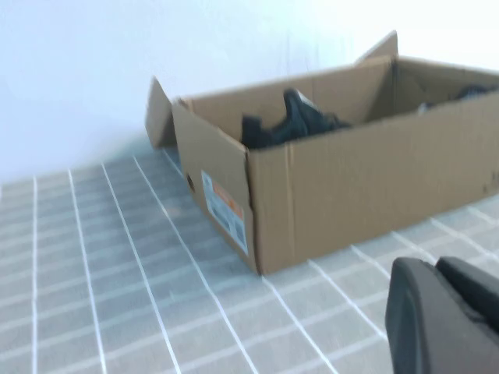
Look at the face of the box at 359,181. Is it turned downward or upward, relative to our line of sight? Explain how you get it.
Normal (right, down, forward): x=0.41, y=0.40, z=-0.82
Result: Down.
